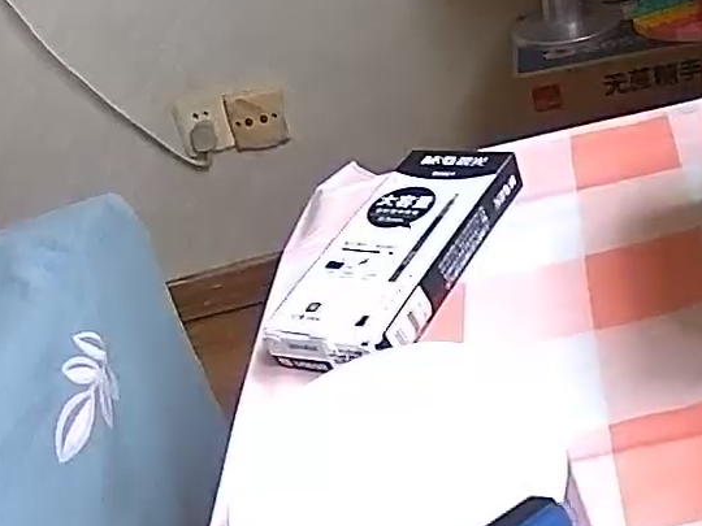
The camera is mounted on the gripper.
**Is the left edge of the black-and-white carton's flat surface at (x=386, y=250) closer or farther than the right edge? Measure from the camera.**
Farther

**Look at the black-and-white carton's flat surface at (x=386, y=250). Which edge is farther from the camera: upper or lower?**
Upper

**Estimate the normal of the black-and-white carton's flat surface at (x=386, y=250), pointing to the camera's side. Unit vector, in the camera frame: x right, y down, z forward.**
x=-0.30, y=-0.81, z=-0.51

